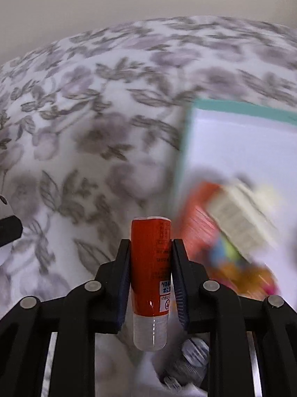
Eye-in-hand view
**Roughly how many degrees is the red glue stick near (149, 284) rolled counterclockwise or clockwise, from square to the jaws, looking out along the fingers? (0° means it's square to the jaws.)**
1° counterclockwise

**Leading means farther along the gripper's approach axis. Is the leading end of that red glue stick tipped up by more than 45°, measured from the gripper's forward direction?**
yes

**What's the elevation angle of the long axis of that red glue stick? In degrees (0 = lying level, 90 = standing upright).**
11°

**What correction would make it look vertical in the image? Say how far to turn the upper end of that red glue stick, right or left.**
turn it 1° right

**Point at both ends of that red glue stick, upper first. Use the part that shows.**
(148, 217) and (150, 350)

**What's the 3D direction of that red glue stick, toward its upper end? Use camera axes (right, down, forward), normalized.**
x=-0.01, y=-0.99, z=0.12

